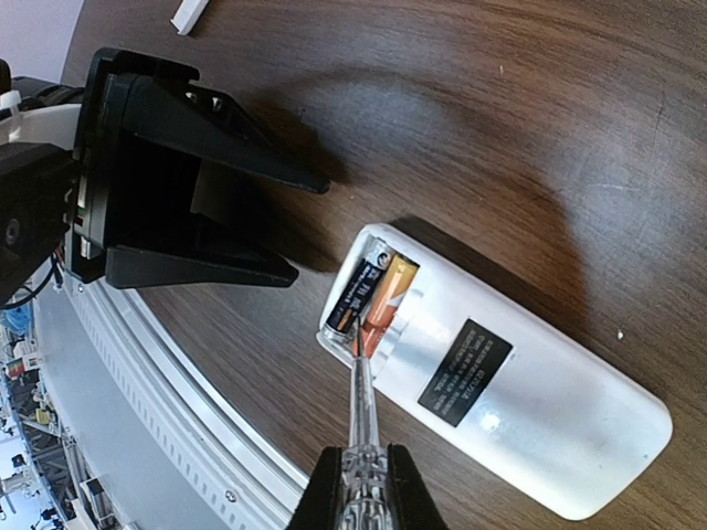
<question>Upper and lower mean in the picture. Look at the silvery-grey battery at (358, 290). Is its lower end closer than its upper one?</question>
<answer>no</answer>
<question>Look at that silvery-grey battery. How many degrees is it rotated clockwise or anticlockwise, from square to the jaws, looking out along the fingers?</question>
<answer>30° clockwise</answer>
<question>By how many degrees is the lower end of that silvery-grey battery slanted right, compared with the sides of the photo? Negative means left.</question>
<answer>-31</answer>
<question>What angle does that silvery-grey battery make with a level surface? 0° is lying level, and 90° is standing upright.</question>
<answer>4°</answer>
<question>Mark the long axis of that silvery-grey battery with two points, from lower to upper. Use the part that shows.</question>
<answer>(330, 337) and (386, 243)</answer>
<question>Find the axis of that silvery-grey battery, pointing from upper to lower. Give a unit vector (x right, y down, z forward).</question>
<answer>x=-0.47, y=0.82, z=0.32</answer>
